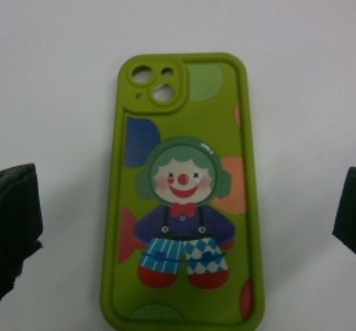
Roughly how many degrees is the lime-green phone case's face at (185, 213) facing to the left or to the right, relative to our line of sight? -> 1° right
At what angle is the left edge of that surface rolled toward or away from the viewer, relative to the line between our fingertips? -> 4° away
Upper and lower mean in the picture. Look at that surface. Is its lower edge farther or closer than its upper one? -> closer
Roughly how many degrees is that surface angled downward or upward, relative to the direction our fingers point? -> 36° up
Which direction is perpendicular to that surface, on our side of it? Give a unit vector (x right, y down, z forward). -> (-0.01, -0.32, -0.95)
